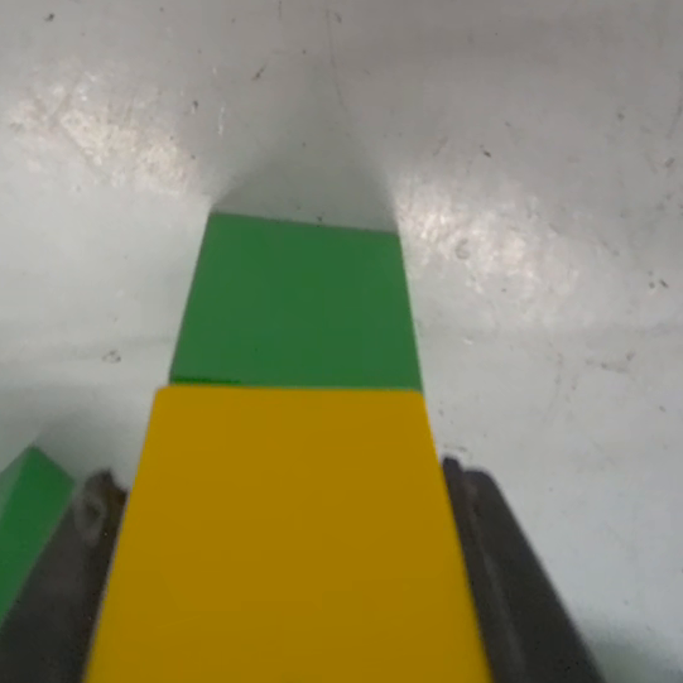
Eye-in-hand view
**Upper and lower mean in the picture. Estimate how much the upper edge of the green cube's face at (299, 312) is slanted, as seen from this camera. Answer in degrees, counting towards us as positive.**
-48

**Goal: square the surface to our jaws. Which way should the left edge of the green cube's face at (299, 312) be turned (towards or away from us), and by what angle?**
turn it 6 degrees away from us

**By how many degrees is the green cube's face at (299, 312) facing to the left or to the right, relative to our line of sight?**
10 degrees to the right

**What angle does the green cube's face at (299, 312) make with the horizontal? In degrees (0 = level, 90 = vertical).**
82 degrees

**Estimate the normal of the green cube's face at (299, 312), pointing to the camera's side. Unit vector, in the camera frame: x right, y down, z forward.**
x=0.14, y=-0.72, z=-0.68

